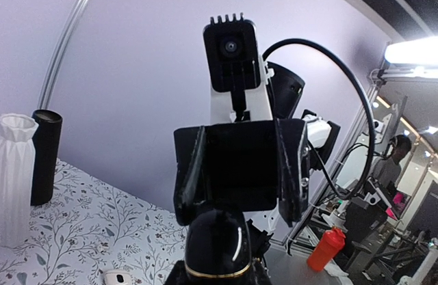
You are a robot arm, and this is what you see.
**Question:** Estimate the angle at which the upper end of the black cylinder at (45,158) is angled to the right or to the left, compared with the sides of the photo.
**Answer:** right by 6 deg

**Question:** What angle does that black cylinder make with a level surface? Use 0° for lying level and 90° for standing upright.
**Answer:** 85 deg

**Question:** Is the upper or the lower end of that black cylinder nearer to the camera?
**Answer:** upper

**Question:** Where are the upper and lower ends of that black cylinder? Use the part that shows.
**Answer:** (52,110) and (43,205)

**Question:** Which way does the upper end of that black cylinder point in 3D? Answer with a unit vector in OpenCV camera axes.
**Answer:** (0.36, -0.91, -0.20)

